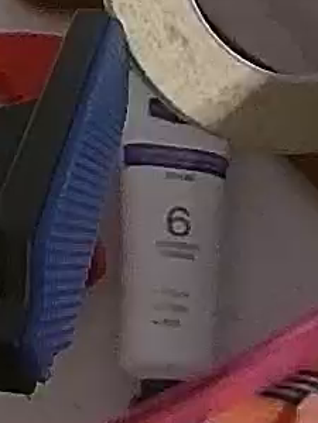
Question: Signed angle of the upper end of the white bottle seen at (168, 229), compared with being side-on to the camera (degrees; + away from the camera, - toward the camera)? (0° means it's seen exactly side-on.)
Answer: 20

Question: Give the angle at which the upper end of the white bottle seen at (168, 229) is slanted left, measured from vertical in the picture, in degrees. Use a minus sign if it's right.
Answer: 1

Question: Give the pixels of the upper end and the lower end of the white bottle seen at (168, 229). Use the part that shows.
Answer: (167, 78) and (171, 378)

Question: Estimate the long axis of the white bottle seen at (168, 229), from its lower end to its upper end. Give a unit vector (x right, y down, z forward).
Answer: (0.00, -0.94, 0.35)

